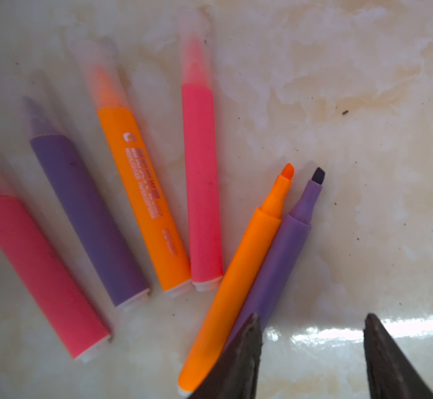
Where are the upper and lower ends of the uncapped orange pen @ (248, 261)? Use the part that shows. (292, 165) and (187, 393)
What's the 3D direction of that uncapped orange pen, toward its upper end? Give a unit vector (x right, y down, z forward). x=0.40, y=-0.90, z=-0.18
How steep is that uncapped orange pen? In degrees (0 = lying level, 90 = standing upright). 2 degrees
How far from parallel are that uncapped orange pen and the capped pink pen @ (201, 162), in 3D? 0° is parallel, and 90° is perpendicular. 31 degrees
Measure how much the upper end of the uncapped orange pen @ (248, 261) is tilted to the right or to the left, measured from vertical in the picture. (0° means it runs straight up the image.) right by 25 degrees
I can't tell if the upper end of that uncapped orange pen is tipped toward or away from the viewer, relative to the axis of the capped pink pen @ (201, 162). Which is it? toward
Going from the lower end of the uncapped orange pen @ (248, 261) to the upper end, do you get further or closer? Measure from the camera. closer
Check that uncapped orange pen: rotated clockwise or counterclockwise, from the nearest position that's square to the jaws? CW
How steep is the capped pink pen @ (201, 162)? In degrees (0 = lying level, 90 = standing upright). 2 degrees
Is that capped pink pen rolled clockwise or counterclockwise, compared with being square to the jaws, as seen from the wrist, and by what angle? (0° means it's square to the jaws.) CCW by 5 degrees
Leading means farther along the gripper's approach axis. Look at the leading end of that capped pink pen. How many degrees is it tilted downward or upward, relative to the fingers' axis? up by 62 degrees
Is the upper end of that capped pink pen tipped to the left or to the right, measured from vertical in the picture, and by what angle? left by 3 degrees
